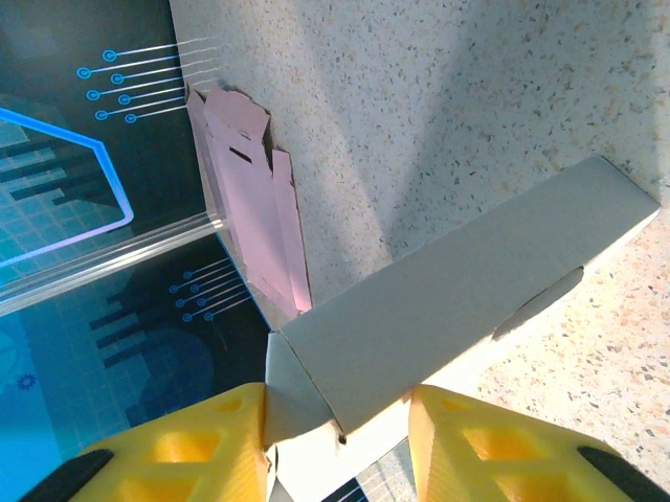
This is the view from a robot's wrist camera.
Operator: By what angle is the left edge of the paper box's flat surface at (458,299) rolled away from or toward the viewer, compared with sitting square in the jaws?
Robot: Toward by 7 degrees.
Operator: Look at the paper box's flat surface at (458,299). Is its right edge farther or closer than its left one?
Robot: Farther.
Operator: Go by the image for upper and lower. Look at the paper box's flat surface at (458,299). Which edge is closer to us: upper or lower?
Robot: Lower.
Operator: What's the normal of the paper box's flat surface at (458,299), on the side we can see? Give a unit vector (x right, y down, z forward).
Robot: (0.11, -0.57, -0.82)
